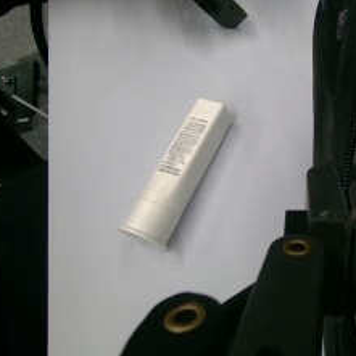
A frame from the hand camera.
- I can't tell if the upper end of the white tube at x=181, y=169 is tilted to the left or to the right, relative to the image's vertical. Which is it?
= To the right.
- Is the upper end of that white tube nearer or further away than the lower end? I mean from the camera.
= Further away.
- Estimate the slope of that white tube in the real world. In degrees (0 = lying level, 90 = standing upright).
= 4 deg.
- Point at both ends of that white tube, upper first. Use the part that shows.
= x=218, y=102 and x=141, y=241
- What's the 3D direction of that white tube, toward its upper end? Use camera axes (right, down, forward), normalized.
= [0.44, -0.85, 0.29]
